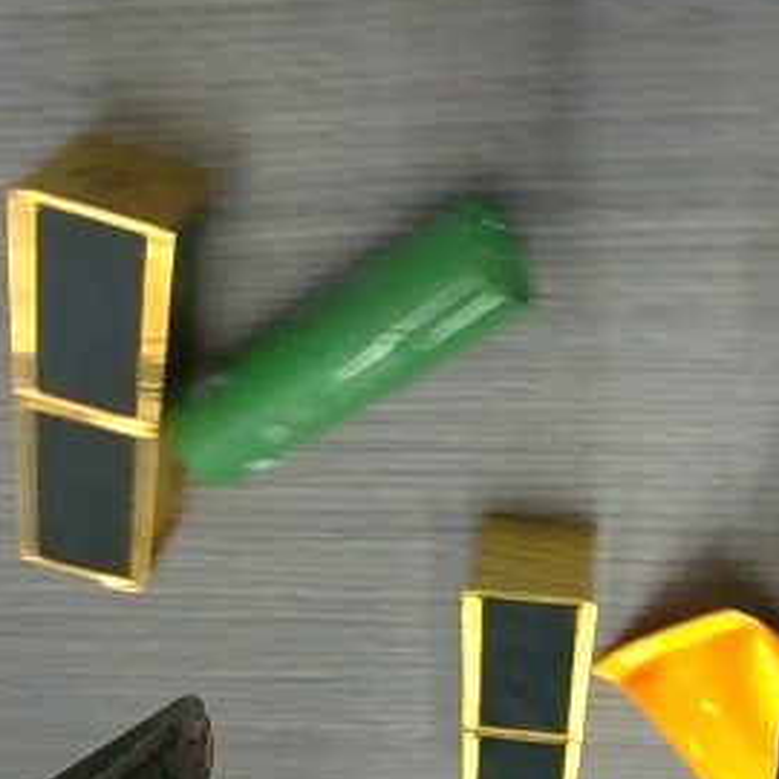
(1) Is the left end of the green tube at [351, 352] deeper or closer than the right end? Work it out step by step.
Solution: Ends: left [184, 466]; right [518, 238]
Axis, right to left (right, down, forward): (-0.76, 0.50, 0.41)
Result: Deeper
